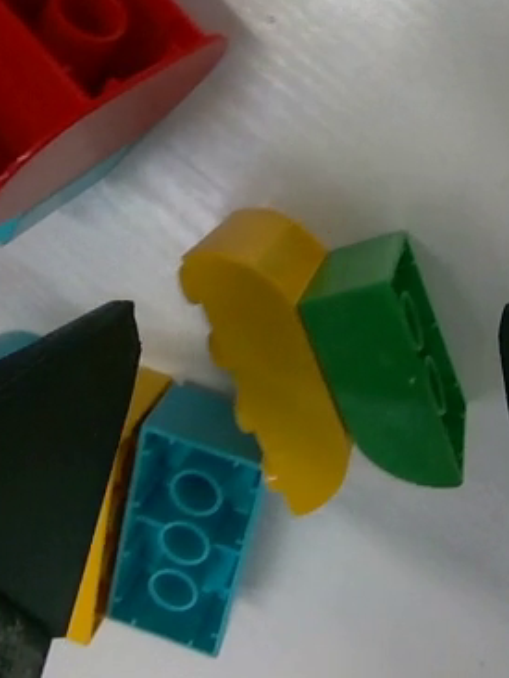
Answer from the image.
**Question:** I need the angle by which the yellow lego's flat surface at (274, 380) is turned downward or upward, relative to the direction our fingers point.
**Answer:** 31 degrees upward

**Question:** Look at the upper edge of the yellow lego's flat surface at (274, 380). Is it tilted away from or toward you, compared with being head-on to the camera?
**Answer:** Toward me

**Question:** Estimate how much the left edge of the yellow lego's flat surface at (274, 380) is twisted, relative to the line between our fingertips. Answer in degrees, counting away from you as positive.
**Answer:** 12

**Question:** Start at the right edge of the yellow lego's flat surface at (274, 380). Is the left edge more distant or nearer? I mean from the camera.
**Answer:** More distant

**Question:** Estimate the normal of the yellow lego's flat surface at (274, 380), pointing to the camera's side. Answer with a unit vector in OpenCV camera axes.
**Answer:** [-0.32, 0.44, -0.84]

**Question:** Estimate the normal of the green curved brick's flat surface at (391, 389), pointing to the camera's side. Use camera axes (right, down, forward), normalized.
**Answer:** [-0.26, 0.44, -0.86]

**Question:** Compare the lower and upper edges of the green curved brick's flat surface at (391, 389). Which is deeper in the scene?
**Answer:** The lower edge

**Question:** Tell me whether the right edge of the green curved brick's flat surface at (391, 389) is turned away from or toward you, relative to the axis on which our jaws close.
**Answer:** Toward me

